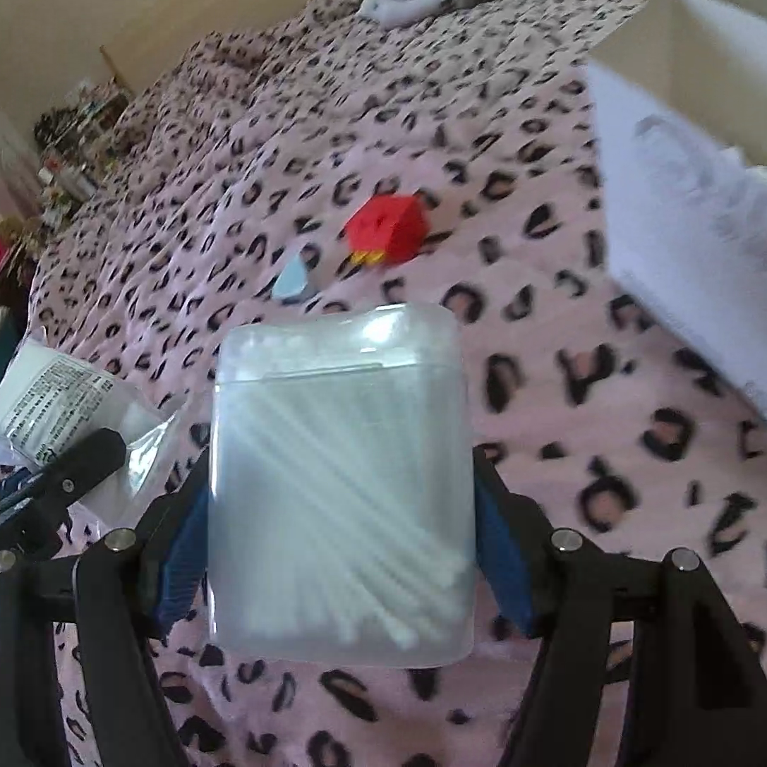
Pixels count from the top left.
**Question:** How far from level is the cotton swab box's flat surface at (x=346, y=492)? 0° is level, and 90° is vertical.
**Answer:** 24°.

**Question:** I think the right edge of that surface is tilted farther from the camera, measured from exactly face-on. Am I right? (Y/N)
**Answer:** N

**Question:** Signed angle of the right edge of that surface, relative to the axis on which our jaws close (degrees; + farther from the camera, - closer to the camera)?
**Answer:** -12

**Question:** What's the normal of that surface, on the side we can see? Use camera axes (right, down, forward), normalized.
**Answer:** (-0.11, -0.17, -0.98)

